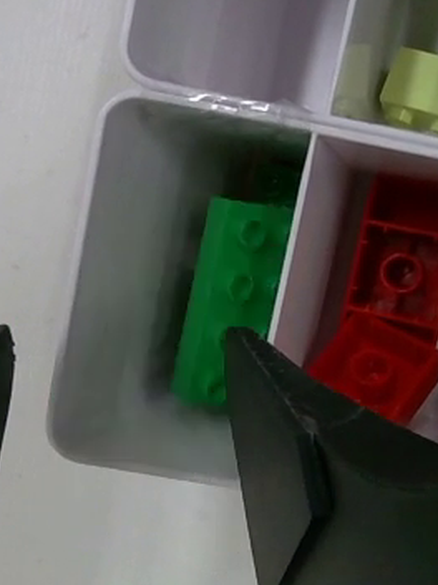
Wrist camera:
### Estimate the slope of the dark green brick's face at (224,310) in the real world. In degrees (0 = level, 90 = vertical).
26°

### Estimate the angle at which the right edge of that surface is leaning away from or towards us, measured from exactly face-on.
Away from us by 10°

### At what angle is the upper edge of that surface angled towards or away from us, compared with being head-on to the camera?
Towards us by 10°

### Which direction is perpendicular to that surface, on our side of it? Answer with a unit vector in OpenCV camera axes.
x=0.16, y=0.14, z=-0.98

